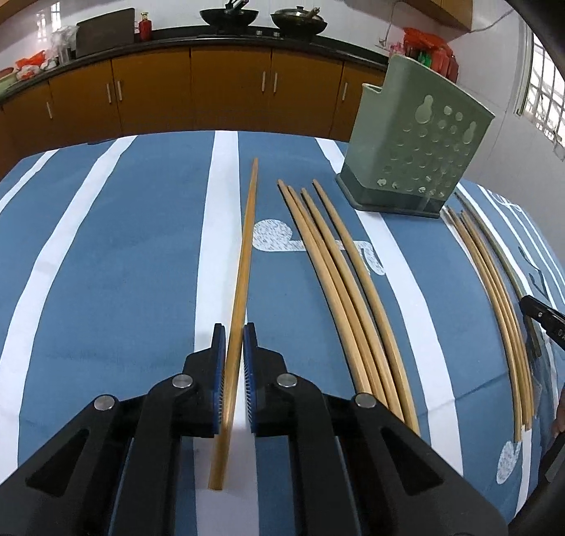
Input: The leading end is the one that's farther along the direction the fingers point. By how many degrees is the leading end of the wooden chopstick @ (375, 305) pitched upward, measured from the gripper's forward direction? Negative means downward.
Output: 36
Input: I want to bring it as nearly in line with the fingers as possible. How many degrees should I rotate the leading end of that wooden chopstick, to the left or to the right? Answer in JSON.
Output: {"turn": "right", "degrees": 6}
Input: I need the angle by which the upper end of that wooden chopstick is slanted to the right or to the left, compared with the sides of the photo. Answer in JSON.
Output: {"direction": "left", "degrees": 21}
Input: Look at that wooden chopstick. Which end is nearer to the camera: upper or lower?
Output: lower
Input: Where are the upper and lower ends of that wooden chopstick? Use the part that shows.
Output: (313, 180) and (413, 437)
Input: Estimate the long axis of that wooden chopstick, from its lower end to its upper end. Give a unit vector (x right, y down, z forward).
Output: [-0.20, -0.78, 0.59]
